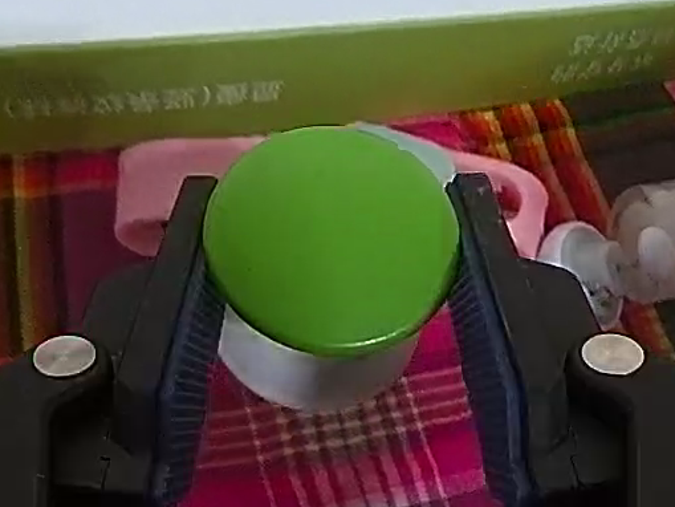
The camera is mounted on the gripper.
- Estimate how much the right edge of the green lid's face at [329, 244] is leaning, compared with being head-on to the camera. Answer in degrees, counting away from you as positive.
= 6
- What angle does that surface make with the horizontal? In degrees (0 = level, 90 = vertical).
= 5 degrees
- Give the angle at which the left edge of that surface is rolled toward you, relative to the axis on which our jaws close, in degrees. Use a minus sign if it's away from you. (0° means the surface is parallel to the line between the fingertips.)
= 4
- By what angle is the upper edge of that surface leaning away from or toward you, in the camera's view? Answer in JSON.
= {"direction": "away", "degrees": 26}
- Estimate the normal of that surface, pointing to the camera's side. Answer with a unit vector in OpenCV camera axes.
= x=0.10, y=-0.42, z=-0.90
